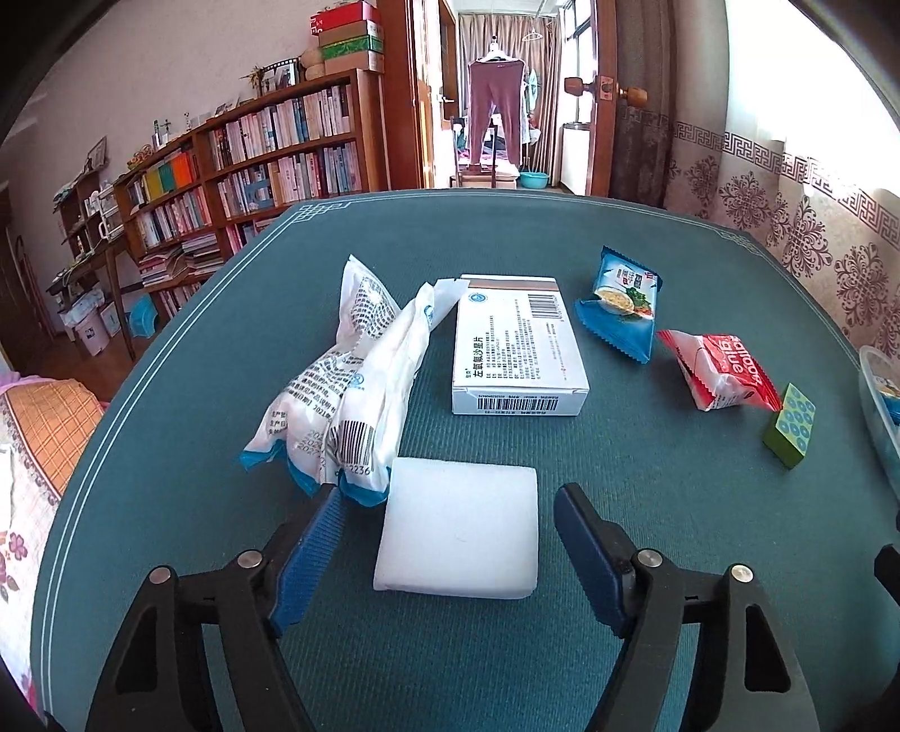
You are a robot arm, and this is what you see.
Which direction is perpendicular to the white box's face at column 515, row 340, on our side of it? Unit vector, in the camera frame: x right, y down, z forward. (-0.03, -0.72, -0.69)
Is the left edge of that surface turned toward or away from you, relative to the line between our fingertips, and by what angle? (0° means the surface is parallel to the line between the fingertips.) away by 2°
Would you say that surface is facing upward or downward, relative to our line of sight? up
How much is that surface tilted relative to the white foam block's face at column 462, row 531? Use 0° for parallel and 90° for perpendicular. 6°
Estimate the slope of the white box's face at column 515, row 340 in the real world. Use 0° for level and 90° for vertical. 1°
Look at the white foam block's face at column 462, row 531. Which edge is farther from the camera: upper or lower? upper
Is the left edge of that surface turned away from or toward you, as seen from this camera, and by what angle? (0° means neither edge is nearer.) toward by 3°
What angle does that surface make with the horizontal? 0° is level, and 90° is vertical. 7°
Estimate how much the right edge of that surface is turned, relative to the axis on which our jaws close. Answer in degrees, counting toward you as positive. -1
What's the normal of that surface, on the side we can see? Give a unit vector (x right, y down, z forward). (0.02, -0.65, -0.76)
